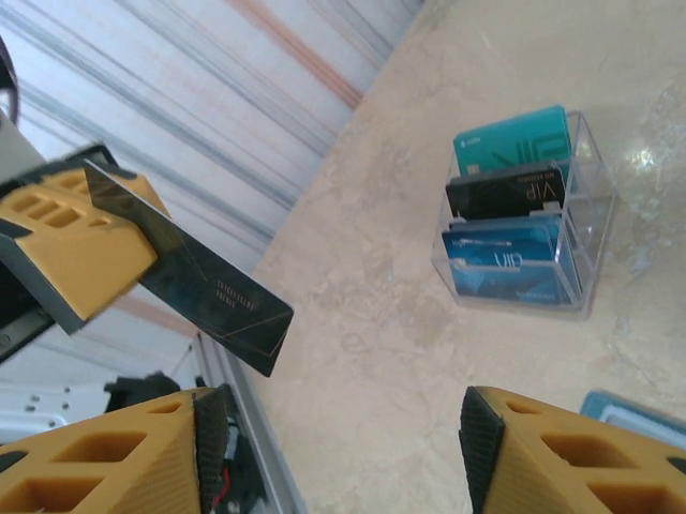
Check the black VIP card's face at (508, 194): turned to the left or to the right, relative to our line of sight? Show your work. Normal (right, down, forward): [-0.76, 0.38, -0.52]
Result: Left
